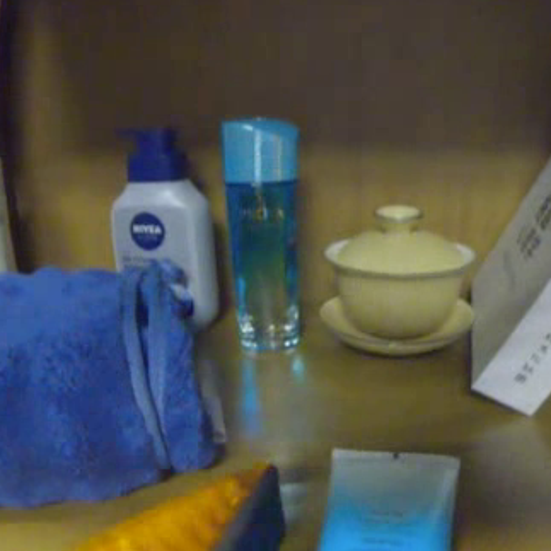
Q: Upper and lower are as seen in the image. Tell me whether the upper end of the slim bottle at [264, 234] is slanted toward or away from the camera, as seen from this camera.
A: Toward the camera.
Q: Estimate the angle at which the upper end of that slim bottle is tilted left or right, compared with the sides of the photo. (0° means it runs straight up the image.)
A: Left by 3°.
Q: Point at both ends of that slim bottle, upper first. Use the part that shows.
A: [262, 118] and [273, 350]
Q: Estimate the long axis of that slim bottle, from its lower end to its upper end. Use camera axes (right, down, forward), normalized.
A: (-0.05, -0.92, -0.39)
